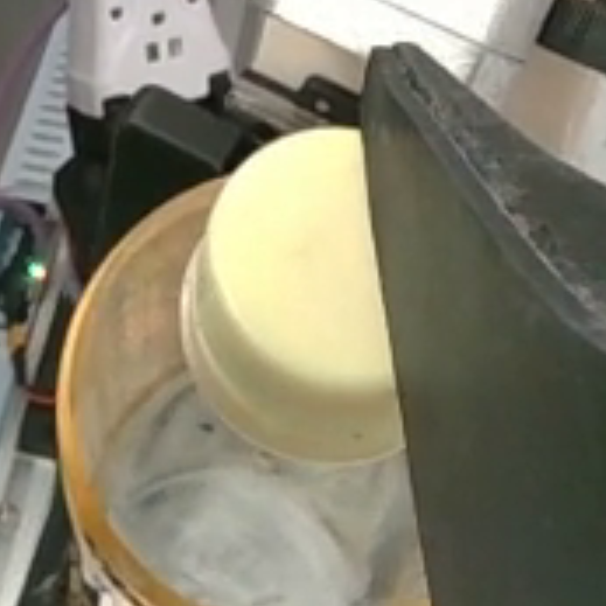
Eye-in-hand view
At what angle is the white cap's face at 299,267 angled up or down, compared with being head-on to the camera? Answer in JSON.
{"direction": "up", "degrees": 24}
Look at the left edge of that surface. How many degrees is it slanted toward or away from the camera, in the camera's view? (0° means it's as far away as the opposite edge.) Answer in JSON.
{"direction": "toward", "degrees": 9}
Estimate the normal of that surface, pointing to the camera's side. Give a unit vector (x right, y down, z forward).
x=0.14, y=-0.39, z=-0.91
